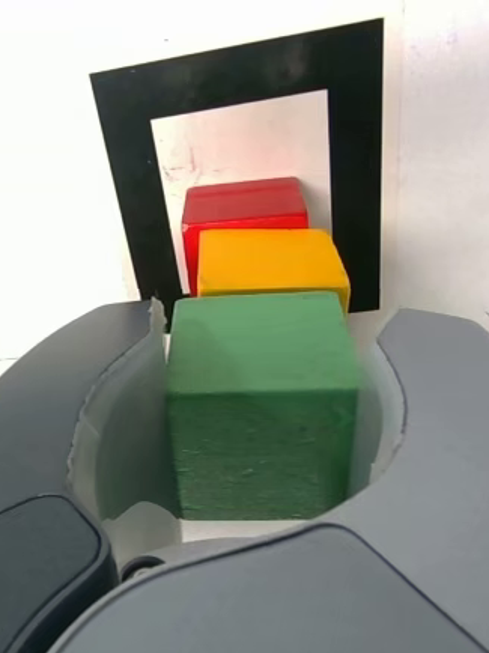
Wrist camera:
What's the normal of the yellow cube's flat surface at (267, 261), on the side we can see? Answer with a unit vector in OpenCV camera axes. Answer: (0.00, -0.84, -0.54)
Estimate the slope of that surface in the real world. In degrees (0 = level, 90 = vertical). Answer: 88 deg
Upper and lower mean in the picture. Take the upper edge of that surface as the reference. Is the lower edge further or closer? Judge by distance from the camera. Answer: closer
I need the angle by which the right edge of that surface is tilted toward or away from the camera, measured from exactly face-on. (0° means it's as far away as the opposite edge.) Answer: away by 1 deg
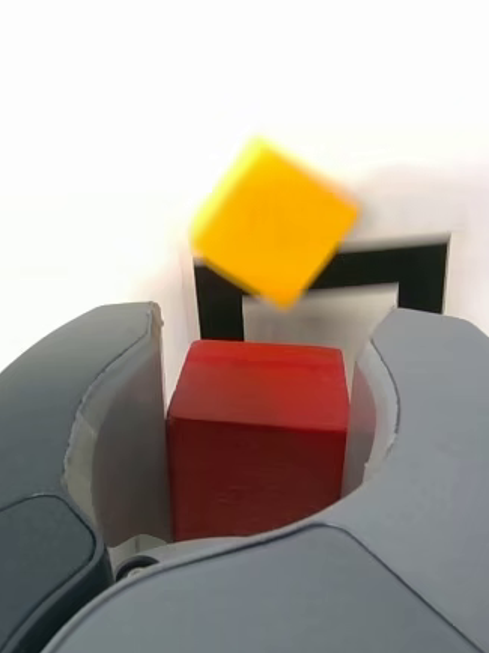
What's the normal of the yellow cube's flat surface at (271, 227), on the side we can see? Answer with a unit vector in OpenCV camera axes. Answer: (0.06, 0.34, -0.94)
